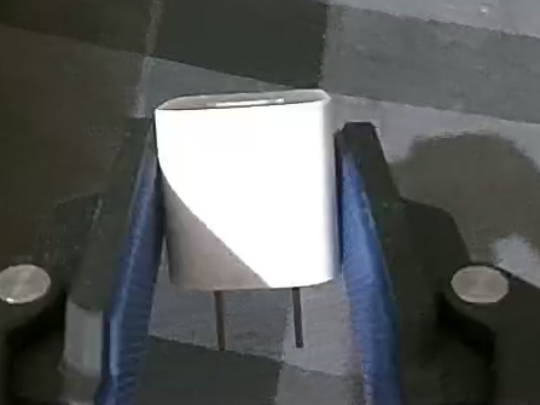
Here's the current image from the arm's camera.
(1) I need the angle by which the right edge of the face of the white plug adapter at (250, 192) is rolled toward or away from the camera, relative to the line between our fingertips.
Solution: 6° toward the camera
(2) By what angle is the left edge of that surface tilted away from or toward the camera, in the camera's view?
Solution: 6° away from the camera
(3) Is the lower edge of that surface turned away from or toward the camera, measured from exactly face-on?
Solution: away from the camera
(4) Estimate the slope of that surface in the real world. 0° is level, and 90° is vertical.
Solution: 10°
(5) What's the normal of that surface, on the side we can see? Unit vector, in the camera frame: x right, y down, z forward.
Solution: x=-0.08, y=0.26, z=-0.96
